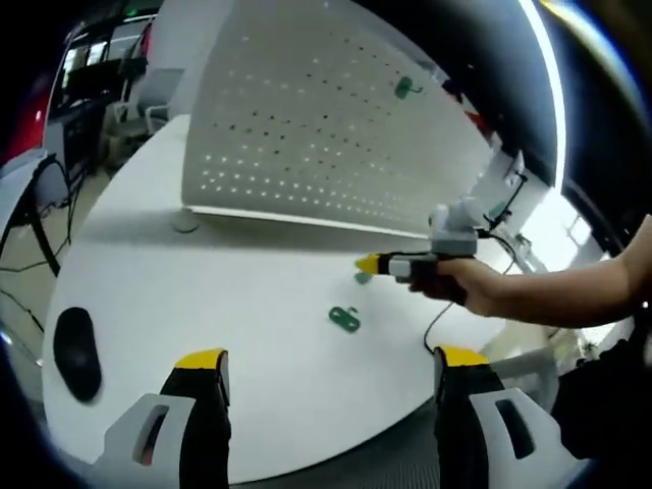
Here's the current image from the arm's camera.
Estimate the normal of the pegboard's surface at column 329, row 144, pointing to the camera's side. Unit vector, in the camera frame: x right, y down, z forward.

[0.35, 0.69, -0.63]

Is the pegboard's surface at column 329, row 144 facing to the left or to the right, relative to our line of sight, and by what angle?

right by 22 degrees

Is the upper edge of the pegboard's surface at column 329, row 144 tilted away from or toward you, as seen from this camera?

toward

